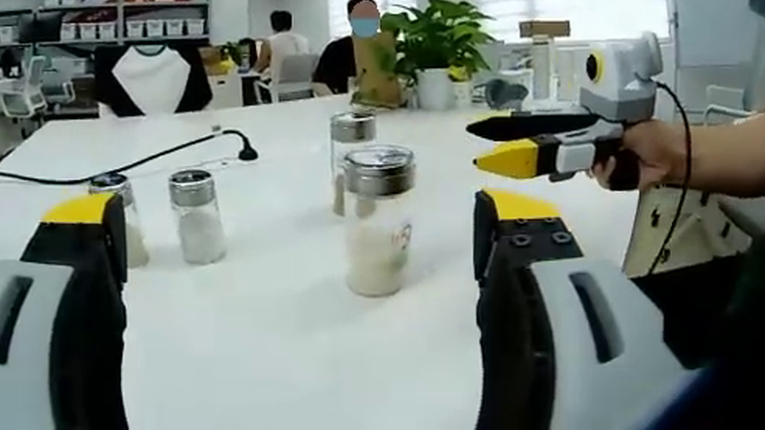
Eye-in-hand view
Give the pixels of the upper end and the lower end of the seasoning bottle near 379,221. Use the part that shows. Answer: 381,145 and 374,296
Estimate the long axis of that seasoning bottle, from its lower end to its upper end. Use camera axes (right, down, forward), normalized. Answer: [0.01, -0.88, -0.47]
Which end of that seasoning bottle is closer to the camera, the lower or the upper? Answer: upper
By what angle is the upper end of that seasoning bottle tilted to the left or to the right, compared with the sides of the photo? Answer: 2 degrees right
